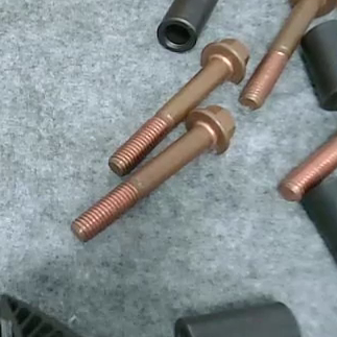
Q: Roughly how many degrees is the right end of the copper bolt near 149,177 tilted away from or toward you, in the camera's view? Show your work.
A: Ends: right 230,113; left 76,235
Axis, left to right (right, down, forward): (0.70, -0.57, 0.44)
Result: away by 24°
